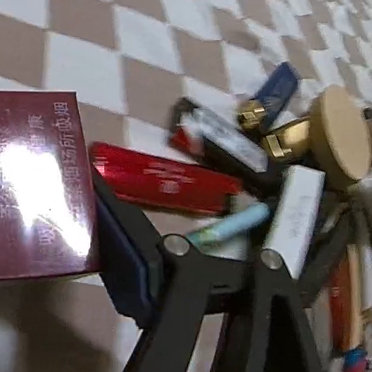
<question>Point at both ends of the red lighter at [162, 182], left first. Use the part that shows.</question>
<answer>[87, 159] and [237, 204]</answer>
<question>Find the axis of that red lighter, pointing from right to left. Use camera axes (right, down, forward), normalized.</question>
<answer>[-0.80, -0.25, -0.55]</answer>
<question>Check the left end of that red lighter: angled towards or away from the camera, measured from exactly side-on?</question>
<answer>Towards the camera</answer>
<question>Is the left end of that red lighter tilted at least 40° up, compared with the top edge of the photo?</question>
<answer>No</answer>
